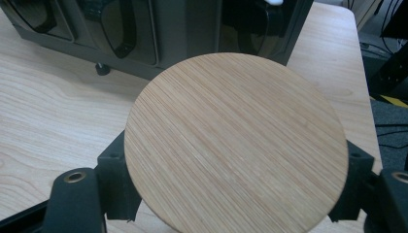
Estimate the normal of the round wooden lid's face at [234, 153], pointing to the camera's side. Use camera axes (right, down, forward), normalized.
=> (-0.03, -0.49, -0.87)
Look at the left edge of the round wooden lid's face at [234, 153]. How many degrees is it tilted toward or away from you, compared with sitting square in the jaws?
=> away by 2 deg
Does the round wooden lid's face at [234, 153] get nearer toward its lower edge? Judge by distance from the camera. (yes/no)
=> yes
